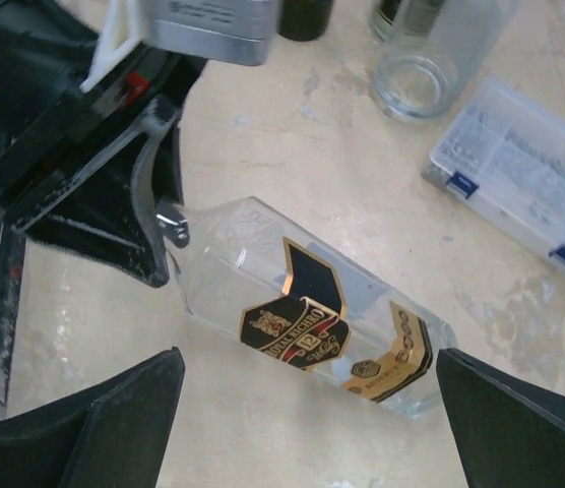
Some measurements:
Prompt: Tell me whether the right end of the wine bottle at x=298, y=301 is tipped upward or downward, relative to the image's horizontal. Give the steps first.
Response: Ends: right x=449, y=384; left x=150, y=218
Result: down

